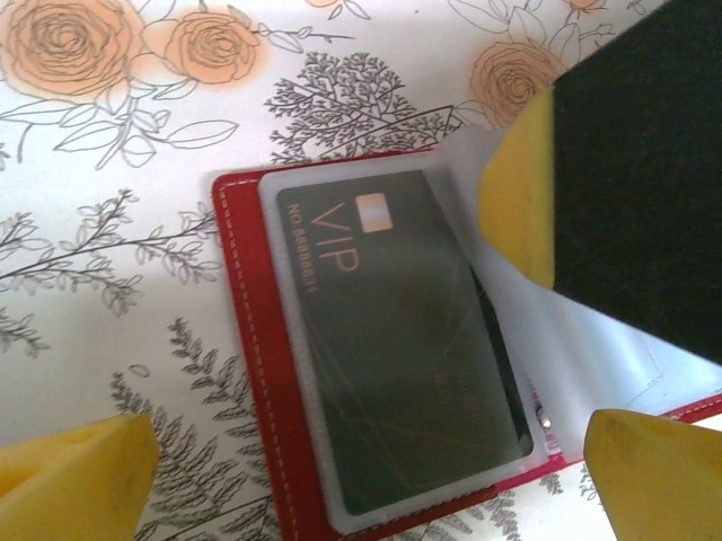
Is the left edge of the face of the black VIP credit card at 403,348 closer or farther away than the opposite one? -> Closer
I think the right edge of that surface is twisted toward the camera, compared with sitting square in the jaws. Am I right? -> No
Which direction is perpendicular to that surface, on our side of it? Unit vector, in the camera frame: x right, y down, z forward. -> x=0.20, y=-0.20, z=-0.96
